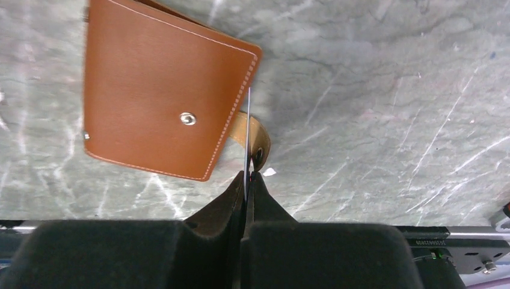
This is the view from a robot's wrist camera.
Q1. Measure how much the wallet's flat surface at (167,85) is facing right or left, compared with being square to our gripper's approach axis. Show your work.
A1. Normal (right, down, forward): x=0.07, y=0.63, z=-0.77
Fingers: x=0.02, y=-0.77, z=0.64
Result: 5 degrees right.

